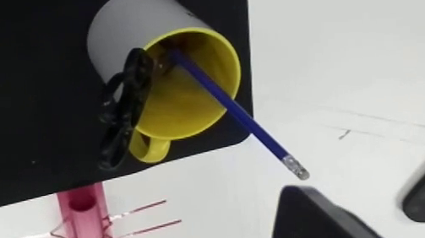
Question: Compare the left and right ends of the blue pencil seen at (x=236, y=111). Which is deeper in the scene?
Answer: The left end

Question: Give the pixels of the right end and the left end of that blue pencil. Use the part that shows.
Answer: (x=307, y=178) and (x=171, y=48)

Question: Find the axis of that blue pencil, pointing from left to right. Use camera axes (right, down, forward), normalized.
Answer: (0.66, 0.70, -0.27)

